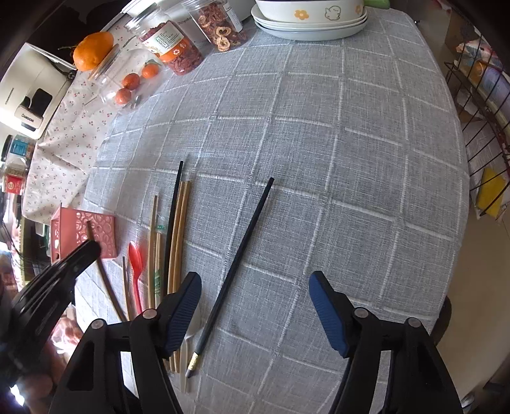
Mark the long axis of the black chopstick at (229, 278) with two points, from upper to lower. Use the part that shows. (272, 177) and (187, 377)
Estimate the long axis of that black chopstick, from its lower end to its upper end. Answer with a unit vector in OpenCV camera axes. [0.39, -0.92, 0.04]
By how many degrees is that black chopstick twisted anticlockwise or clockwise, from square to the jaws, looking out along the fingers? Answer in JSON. {"direction": "clockwise", "degrees": 24}
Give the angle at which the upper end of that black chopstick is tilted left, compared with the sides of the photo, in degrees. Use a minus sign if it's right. -23
